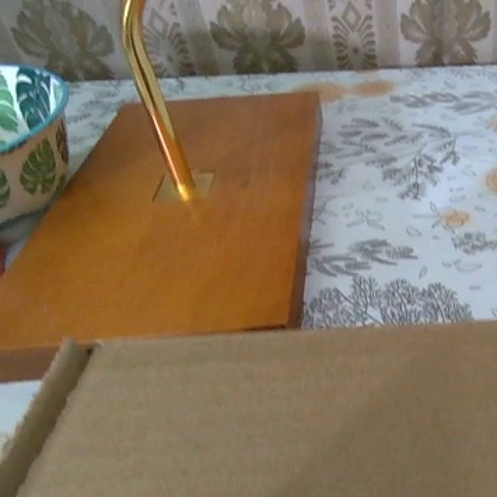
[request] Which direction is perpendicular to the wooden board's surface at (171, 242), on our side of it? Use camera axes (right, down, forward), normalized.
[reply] [-0.24, -0.79, -0.57]
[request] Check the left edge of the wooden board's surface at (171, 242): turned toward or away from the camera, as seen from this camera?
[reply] Away
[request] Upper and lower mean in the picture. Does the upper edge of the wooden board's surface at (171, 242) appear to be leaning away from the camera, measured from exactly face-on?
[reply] Yep
